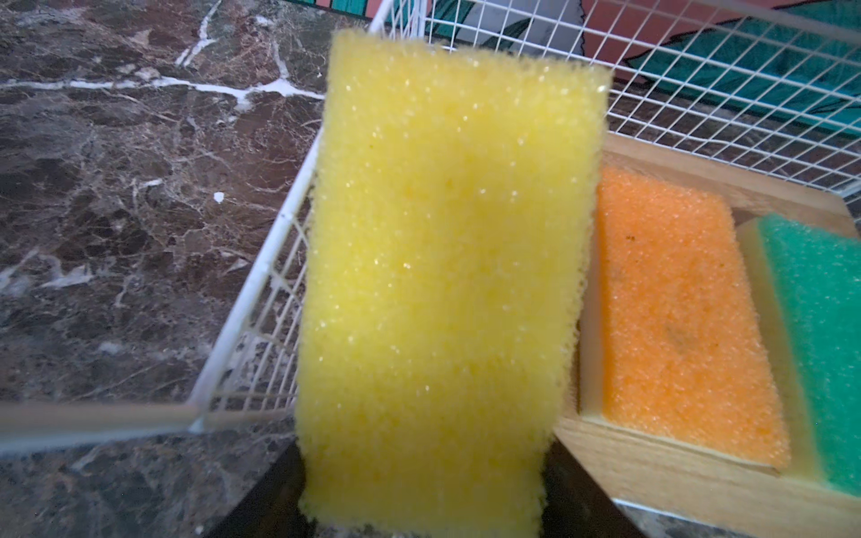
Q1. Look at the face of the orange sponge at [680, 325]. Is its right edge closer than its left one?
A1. no

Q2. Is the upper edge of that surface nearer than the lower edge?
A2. no

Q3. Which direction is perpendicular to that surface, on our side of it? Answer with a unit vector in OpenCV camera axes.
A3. [0.12, -0.40, -0.91]

